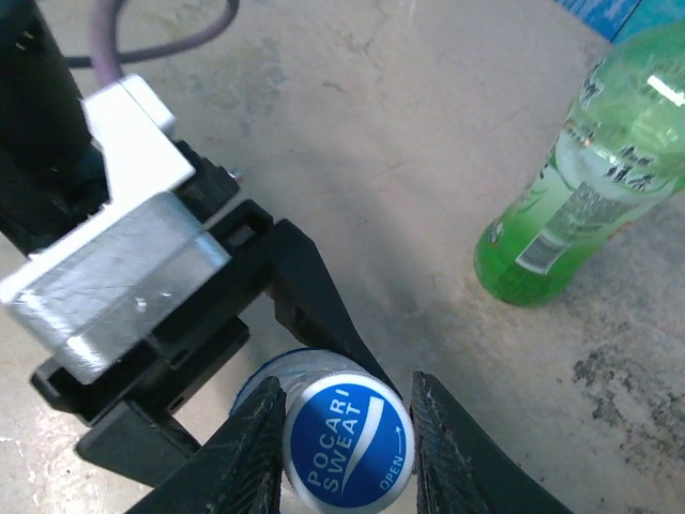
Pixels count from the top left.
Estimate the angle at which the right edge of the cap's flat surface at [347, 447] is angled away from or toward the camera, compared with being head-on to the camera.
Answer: Away by 4°
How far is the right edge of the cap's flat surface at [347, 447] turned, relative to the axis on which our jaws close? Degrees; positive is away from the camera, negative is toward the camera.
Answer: 4
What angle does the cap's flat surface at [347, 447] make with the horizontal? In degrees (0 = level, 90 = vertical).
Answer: 12°
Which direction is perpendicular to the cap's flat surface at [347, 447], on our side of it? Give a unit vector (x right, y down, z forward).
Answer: (0.05, -0.29, -0.96)
